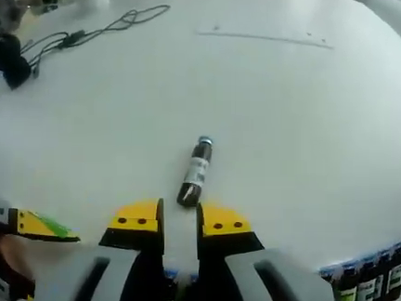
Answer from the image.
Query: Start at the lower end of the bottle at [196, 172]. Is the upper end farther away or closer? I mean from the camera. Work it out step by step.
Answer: Ends: upper [207, 137]; lower [184, 206]
Axis, lower to upper (right, down, forward): x=0.26, y=-0.84, z=0.48
Result: Farther away
